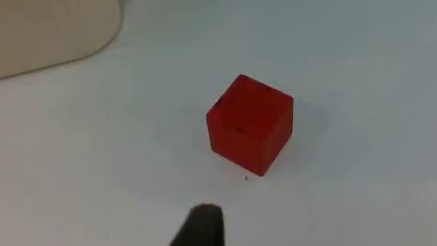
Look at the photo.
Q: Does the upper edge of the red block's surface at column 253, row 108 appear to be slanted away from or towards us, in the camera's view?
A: away
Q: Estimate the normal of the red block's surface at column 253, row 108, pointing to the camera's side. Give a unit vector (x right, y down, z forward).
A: x=-0.09, y=-0.58, z=-0.81
